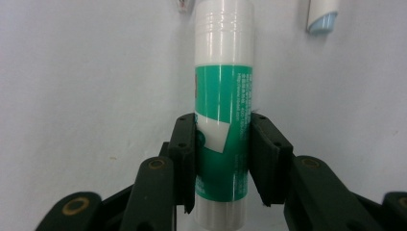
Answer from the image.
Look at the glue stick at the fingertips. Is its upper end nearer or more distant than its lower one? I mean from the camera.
Nearer
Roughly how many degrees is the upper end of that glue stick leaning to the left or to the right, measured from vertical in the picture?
To the right by 2°
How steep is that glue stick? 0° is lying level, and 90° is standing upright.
2°
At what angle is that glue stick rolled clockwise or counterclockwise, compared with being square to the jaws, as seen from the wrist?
Clockwise by 1°
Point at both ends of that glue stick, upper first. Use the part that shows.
(x=226, y=0) and (x=218, y=230)
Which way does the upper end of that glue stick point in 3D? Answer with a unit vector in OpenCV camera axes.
[0.02, -0.99, -0.13]
